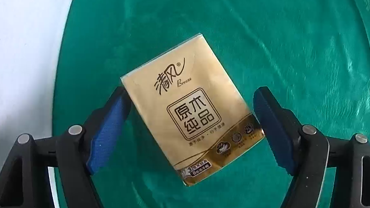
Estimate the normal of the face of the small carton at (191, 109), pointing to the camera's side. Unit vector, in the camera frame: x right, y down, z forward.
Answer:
x=-0.01, y=-0.04, z=-1.00
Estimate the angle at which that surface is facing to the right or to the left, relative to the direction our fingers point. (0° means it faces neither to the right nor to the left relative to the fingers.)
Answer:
0°.
